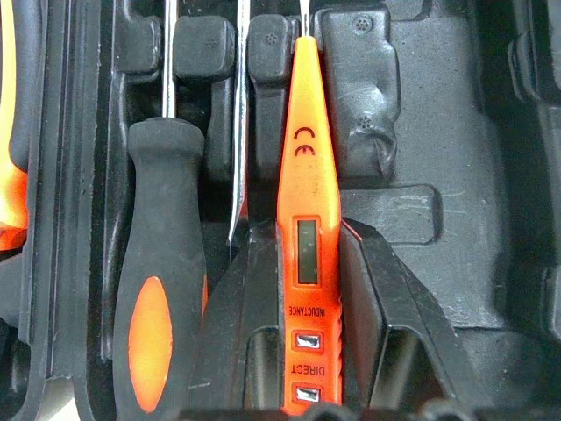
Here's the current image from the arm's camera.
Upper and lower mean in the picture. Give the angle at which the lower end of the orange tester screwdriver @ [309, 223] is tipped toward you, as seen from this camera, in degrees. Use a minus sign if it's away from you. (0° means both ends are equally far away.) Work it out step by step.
Ends: lower [313, 415]; upper [305, 37]
Axis, upper to lower (right, down, forward): (0.01, 0.99, -0.11)
Result: 5
